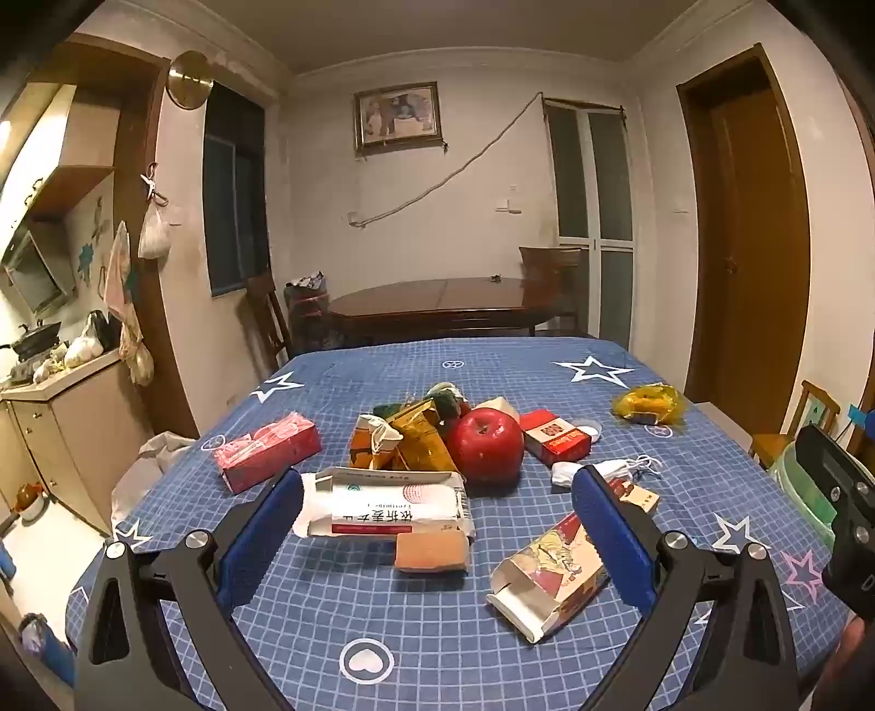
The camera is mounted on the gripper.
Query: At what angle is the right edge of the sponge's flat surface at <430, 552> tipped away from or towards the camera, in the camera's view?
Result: 5° towards.
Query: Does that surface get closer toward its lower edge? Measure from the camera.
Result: Yep.
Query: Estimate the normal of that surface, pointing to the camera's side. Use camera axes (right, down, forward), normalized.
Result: x=-0.07, y=-0.78, z=-0.62
